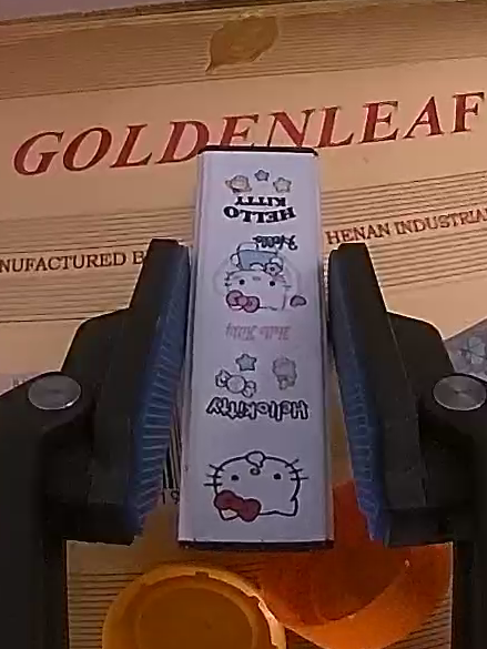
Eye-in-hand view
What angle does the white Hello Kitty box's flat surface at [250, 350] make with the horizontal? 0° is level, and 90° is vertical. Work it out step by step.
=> Normal (right, down, forward): (-0.01, -0.28, -0.96)
Up: (0.02, -0.30, -0.95)
Result: 2 degrees
